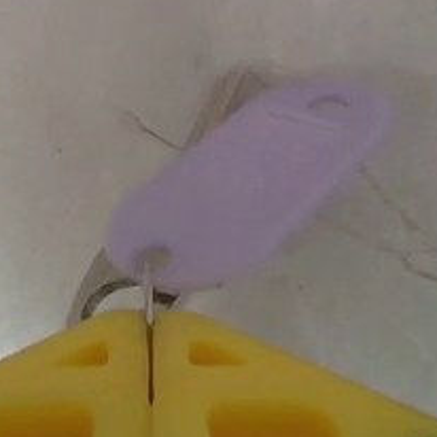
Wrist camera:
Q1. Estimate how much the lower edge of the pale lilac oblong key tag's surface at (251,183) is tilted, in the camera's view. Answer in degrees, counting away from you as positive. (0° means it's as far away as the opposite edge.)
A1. 2

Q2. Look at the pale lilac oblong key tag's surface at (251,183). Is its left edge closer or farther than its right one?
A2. Closer

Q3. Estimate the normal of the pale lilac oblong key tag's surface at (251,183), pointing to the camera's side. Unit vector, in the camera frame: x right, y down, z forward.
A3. (0.12, 0.07, -0.99)

